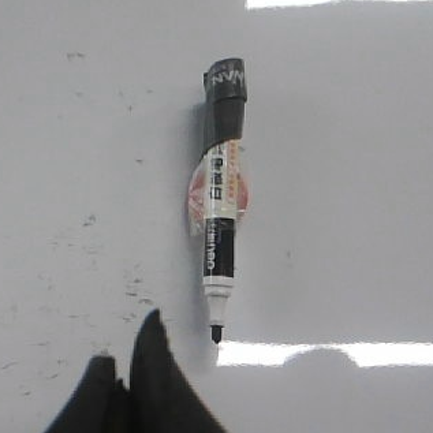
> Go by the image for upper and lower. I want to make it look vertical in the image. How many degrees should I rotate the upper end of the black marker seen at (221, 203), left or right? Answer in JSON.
{"turn": "left", "degrees": 2}
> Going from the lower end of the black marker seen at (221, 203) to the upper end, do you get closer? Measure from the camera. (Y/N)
N
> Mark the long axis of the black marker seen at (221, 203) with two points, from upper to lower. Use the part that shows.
(227, 59) and (216, 342)
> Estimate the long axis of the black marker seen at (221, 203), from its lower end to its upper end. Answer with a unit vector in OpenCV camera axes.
(0.04, -0.97, 0.23)
